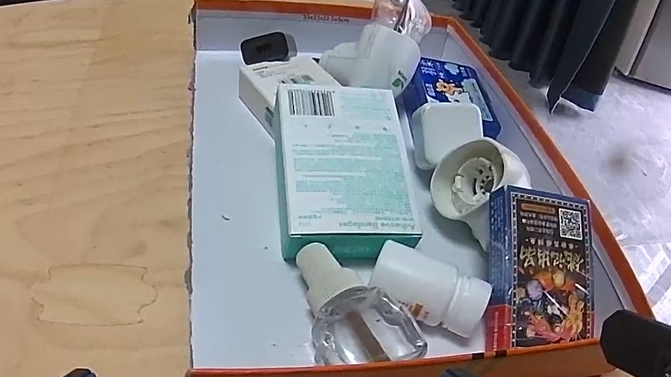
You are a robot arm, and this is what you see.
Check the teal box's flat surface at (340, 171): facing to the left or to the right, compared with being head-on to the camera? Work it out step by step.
Normal (right, down, forward): x=0.16, y=-0.52, z=-0.84
Result: Right.
